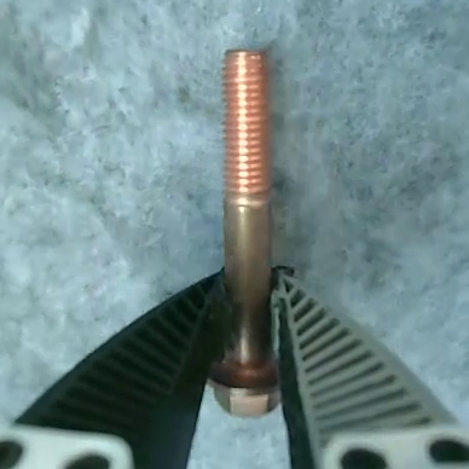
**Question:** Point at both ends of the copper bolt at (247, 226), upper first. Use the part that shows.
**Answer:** (247, 50) and (248, 414)

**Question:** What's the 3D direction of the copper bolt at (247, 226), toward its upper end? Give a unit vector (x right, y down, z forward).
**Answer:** [-0.01, -0.93, -0.36]

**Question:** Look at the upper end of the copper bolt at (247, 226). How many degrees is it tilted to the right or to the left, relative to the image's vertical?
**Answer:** 0°

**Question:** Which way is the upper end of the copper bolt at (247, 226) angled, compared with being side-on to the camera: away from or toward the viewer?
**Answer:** toward

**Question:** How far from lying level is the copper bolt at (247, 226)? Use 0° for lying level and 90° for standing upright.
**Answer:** 11°

